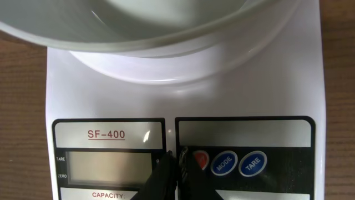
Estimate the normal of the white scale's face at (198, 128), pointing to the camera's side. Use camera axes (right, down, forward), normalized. (-0.15, 0.04, -0.99)
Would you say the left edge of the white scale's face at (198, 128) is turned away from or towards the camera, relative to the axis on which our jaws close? Away.
